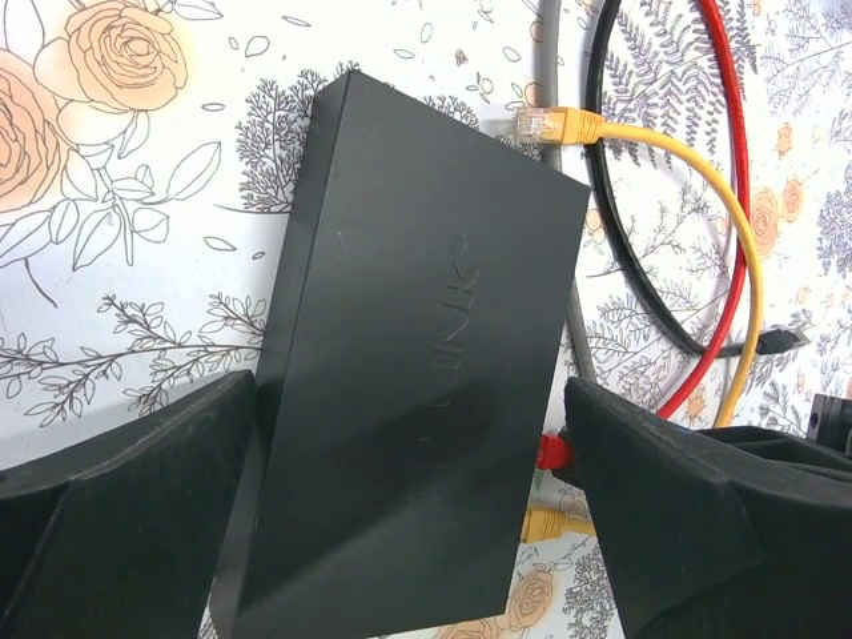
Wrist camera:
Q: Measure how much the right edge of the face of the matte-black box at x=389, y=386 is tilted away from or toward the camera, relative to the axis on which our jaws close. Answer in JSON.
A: {"direction": "away", "degrees": 32}
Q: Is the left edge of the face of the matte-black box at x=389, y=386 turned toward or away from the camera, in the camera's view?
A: Toward.
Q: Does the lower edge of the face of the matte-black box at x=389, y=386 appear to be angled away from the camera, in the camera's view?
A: Yes.
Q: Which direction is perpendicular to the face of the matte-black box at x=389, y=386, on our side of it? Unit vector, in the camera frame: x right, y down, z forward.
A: (0.54, 0.12, -0.83)
